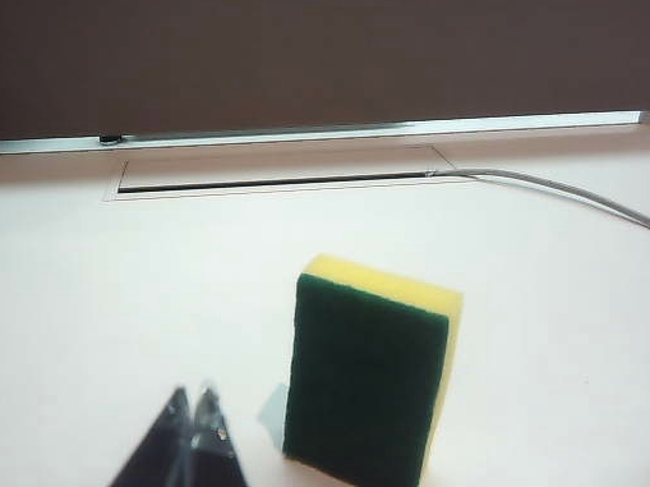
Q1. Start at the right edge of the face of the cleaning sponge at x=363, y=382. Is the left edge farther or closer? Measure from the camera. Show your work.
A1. Normal (right, down, forward): x=-0.36, y=0.34, z=-0.87
Result: farther

